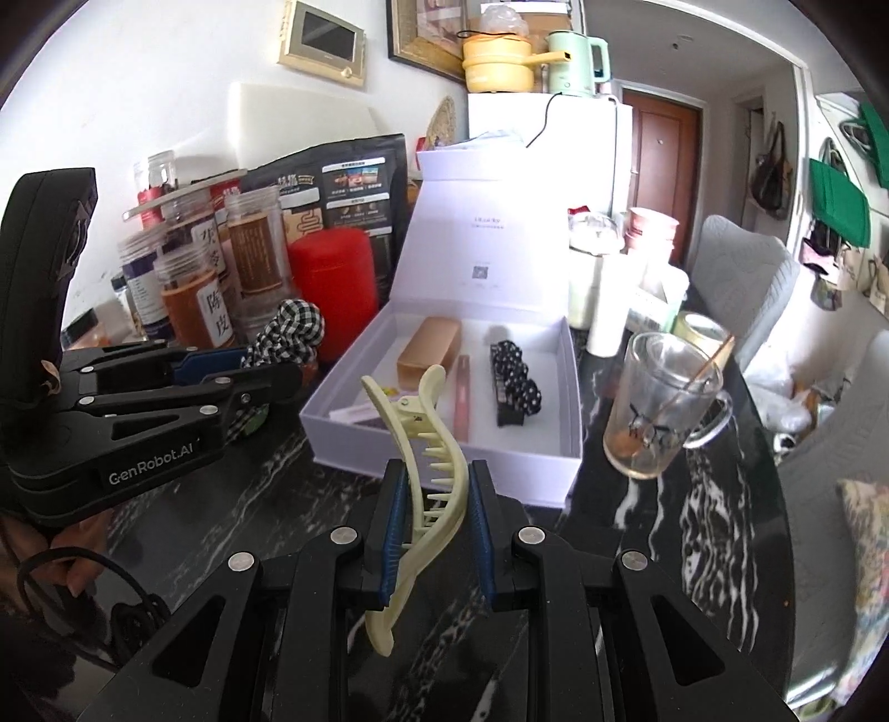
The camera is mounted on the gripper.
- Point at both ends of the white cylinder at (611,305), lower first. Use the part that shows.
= (600,357) and (620,254)
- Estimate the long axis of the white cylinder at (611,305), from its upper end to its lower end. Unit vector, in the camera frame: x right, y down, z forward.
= [0.04, 0.83, 0.56]
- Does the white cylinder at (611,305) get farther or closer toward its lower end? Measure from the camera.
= Farther
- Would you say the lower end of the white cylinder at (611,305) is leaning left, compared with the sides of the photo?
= Yes
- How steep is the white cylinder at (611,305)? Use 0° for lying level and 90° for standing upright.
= 88 deg
